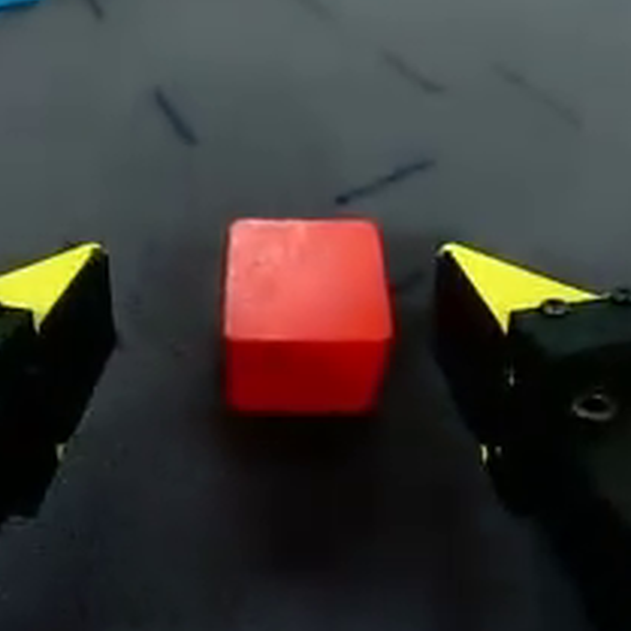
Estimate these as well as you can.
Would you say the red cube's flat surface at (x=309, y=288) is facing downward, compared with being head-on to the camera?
no
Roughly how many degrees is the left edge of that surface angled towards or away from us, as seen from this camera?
towards us by 6 degrees
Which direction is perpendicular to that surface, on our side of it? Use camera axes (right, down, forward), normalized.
(0.08, -0.58, -0.81)
